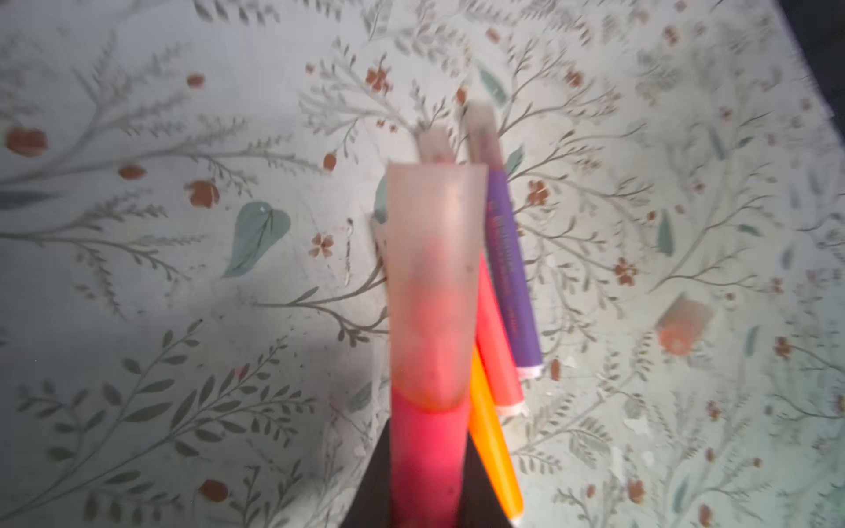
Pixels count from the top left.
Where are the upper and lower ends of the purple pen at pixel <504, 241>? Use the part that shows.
<480, 101> and <528, 378>
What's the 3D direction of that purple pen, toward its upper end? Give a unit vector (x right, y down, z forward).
(-0.14, -0.98, 0.13)
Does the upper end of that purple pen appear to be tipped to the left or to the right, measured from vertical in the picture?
Left
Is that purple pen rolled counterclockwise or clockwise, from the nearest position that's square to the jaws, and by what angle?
CCW by 10°
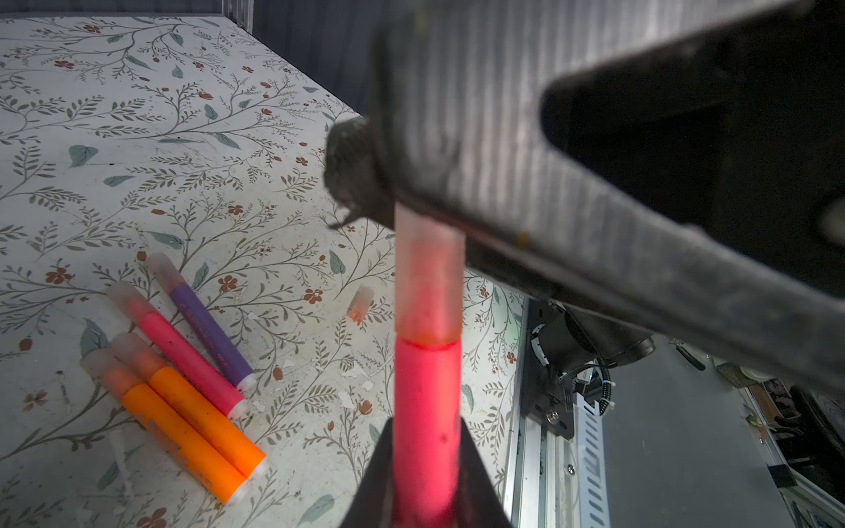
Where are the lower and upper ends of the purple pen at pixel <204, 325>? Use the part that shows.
<251, 389> and <151, 254>
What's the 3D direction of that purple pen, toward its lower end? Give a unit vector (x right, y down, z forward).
(0.70, 0.69, -0.18)
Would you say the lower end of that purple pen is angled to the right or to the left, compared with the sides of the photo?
Right
